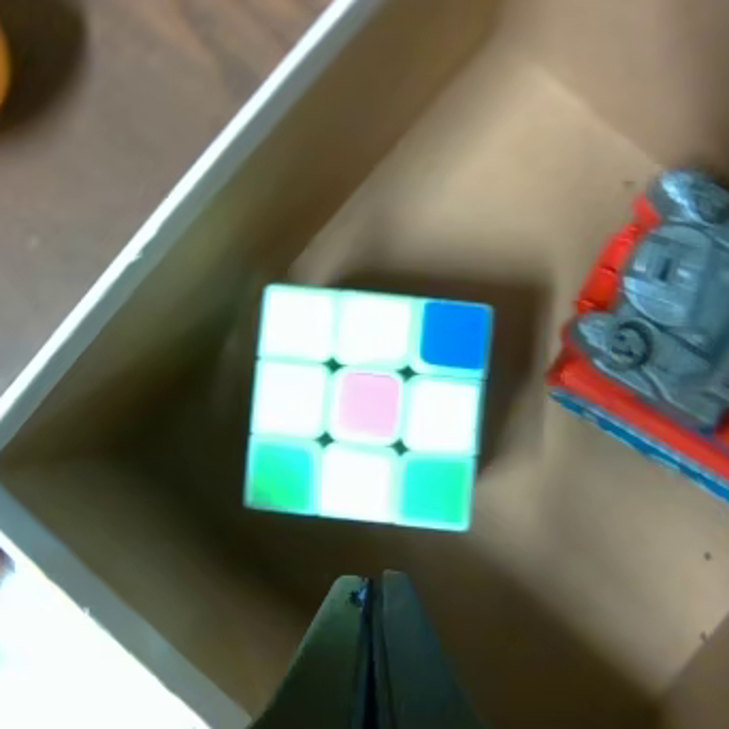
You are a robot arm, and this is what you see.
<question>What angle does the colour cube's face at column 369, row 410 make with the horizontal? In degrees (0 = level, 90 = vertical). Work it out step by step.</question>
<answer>Normal (right, down, forward): [-0.04, -0.03, -1.00]
Up: [-0.05, -0.04, -1.00]
Result: 1°.</answer>
